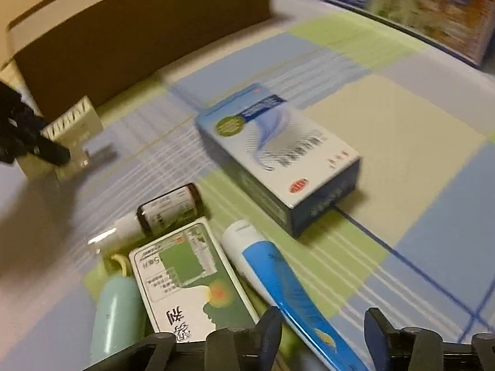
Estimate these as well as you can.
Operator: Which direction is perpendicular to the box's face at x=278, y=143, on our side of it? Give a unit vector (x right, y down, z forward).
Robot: x=-0.16, y=-0.59, z=-0.79
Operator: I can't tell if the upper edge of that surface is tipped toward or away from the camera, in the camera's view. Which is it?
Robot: away
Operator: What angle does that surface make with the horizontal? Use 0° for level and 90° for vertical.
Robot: 3°
